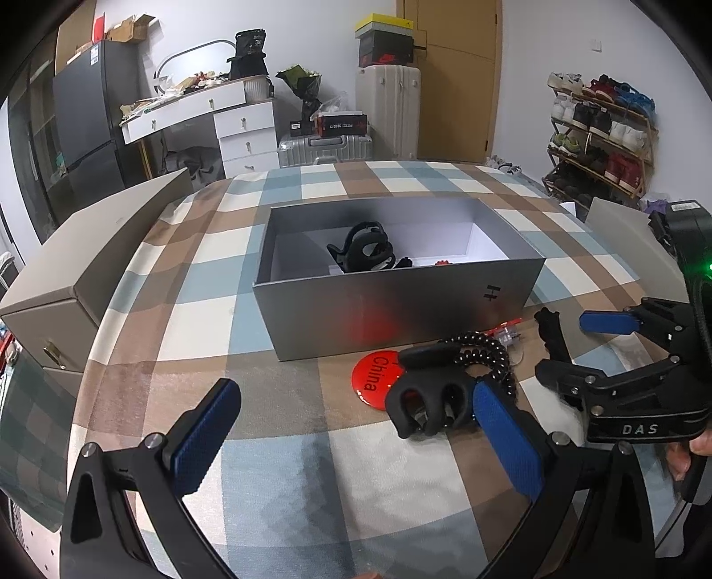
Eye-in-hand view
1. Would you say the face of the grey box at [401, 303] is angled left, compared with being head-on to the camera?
no
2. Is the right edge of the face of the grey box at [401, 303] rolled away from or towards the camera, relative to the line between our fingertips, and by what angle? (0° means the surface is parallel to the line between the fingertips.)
10 degrees away from the camera
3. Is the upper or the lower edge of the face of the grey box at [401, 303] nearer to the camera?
the upper edge
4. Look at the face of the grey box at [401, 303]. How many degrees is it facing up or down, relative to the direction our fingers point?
28 degrees down
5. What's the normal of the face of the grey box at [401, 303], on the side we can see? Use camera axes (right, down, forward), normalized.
[0.17, 0.64, -0.75]
